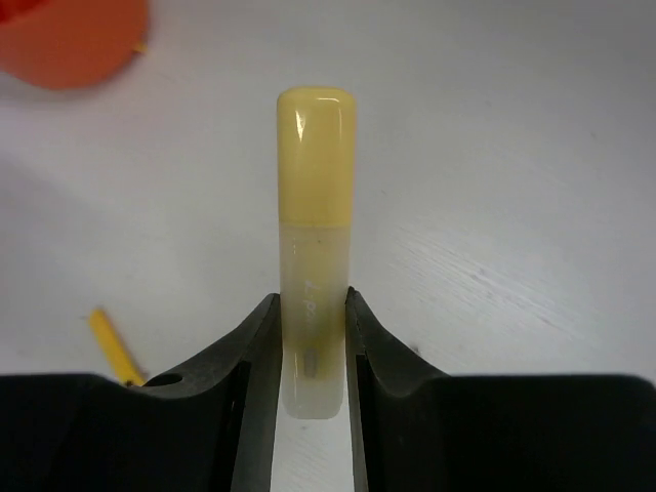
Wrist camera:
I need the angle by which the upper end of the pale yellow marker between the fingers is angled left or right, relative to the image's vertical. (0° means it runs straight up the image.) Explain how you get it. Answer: Ends: upper (312, 87); lower (316, 418)
Result: 1 degree left
